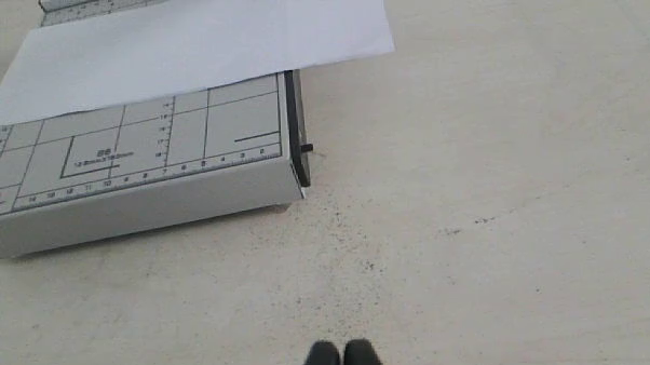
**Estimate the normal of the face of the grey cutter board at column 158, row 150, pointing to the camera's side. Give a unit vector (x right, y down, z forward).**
[-0.21, -0.65, -0.73]

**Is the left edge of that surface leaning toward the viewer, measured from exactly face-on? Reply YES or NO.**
NO

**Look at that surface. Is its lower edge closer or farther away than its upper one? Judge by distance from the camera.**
Closer.

